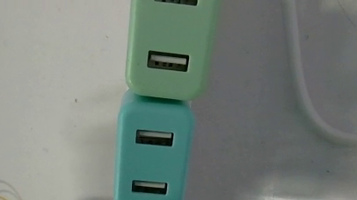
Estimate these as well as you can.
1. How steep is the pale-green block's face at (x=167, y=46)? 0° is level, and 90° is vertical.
40°
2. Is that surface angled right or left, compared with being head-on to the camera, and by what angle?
0°
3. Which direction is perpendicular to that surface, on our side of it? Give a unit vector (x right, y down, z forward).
(0.03, 0.20, -0.98)
